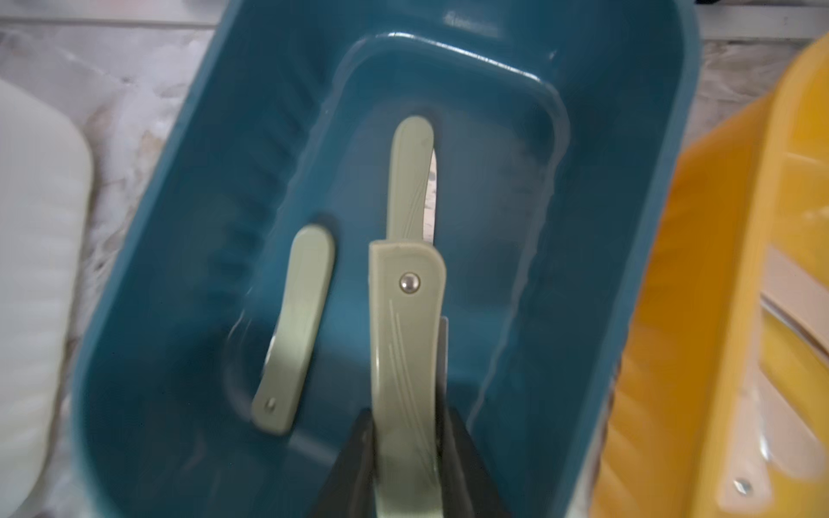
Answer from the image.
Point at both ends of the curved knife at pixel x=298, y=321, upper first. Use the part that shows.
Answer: x=321, y=226 and x=270, y=434
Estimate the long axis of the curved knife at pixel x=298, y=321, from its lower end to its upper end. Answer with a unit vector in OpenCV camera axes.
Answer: [0.23, -0.97, 0.07]
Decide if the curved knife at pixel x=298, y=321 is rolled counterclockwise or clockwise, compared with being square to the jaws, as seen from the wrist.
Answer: CW
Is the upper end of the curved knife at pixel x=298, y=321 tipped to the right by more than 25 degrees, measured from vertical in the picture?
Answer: no
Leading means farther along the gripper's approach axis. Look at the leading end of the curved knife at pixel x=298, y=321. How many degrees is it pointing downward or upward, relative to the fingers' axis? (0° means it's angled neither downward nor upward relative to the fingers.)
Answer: 59 degrees up
